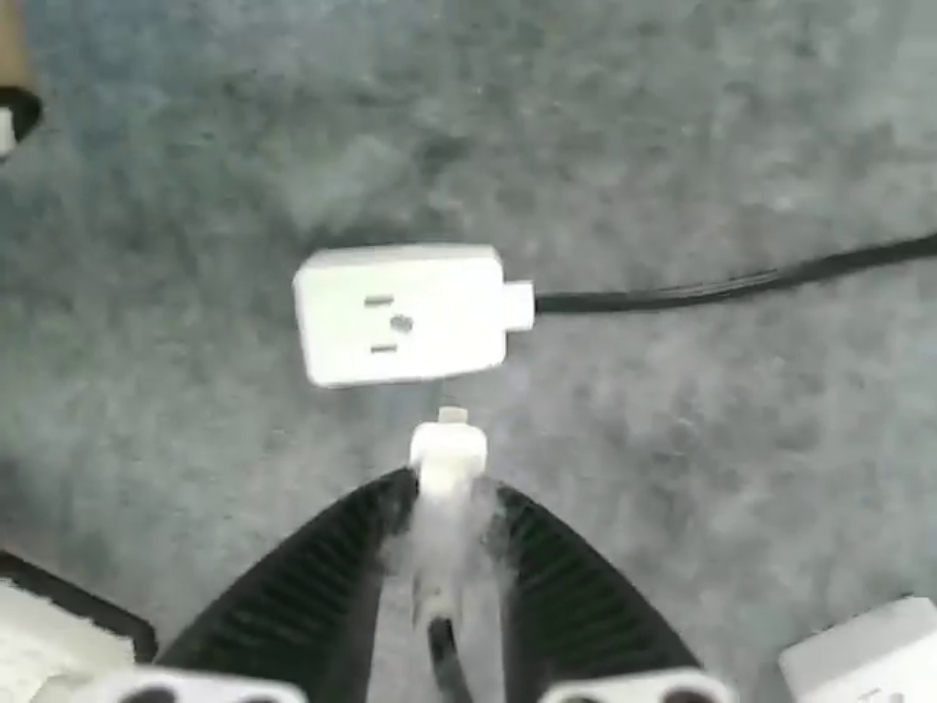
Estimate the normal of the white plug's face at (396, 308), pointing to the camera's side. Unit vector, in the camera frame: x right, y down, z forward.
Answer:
x=0.08, y=0.40, z=-0.91
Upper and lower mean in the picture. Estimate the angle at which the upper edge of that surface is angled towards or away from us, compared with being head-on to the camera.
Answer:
20° towards.
